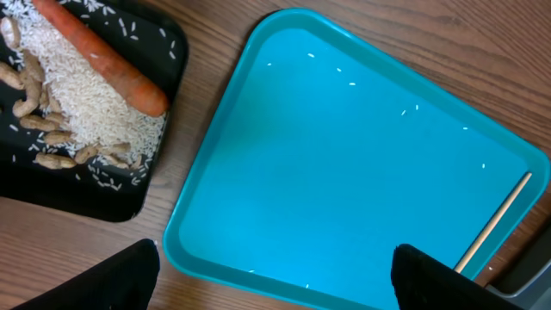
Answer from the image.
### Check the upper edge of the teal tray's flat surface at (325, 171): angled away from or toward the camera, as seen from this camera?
Toward.

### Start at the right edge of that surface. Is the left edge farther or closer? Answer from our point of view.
Closer.

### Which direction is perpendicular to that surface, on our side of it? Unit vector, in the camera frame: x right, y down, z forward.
(0.15, 0.33, -0.93)

